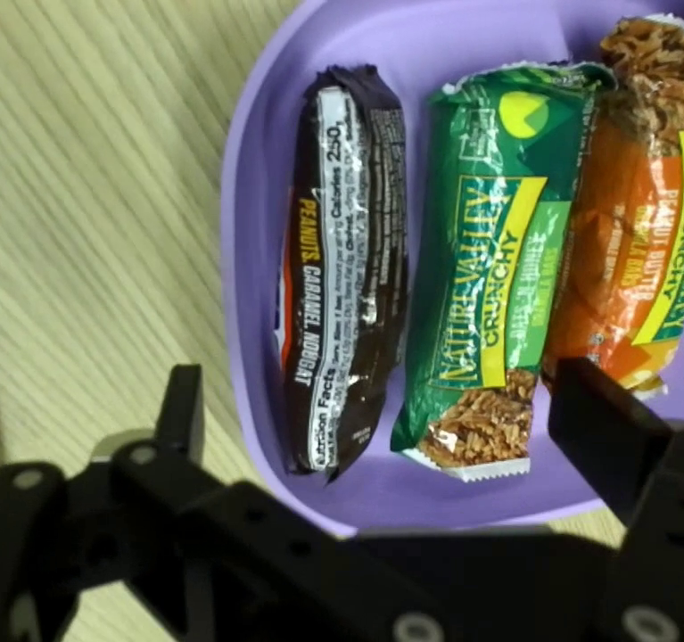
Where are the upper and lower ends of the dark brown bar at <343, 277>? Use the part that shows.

<356, 65> and <331, 481>

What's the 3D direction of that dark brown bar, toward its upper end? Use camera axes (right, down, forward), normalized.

(0.06, -0.91, -0.40)

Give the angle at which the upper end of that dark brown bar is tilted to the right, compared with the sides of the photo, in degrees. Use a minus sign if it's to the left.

3

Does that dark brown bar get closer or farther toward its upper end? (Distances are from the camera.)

Closer

